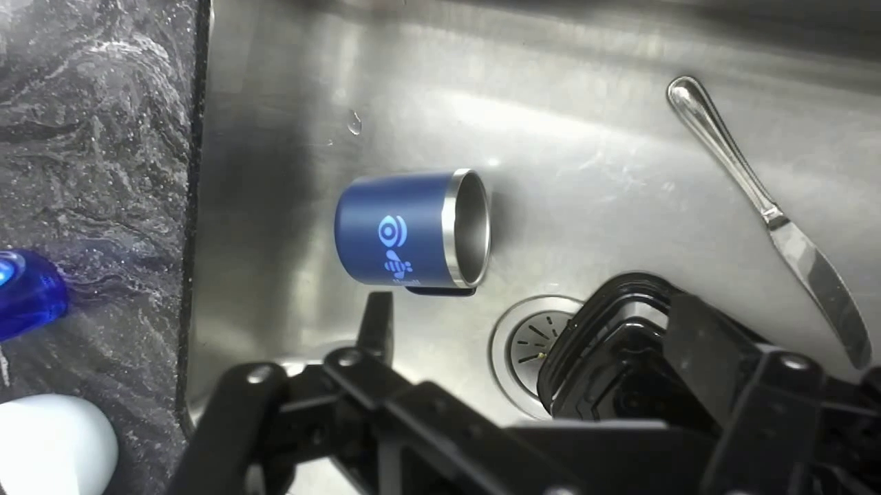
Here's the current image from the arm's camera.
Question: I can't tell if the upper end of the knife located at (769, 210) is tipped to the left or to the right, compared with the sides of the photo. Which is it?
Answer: left

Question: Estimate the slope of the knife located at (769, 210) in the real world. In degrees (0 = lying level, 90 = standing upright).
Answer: 2°

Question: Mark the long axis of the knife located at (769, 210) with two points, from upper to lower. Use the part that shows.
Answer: (674, 79) and (879, 362)

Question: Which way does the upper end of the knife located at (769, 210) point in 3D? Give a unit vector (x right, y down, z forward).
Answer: (-0.56, -0.82, 0.05)

